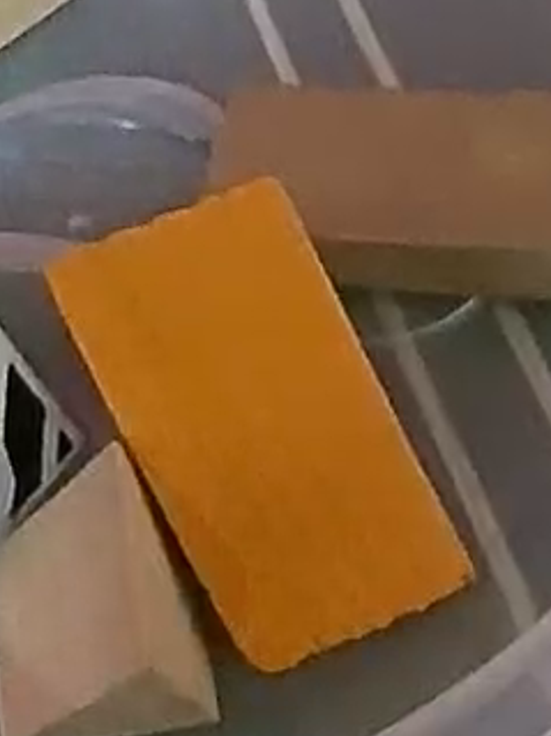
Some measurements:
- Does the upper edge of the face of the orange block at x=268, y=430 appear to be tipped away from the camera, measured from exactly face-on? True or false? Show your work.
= Normal (right, down, forward): (0.09, 0.18, -0.98)
Result: False.
